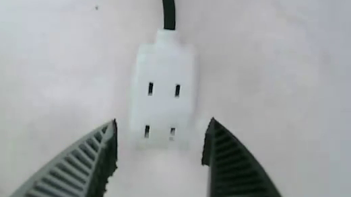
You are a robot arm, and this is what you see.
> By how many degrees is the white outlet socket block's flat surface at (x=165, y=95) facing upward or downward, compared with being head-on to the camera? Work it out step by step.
Normal (right, down, forward): [0.07, 0.41, -0.91]
Result: 23 degrees downward
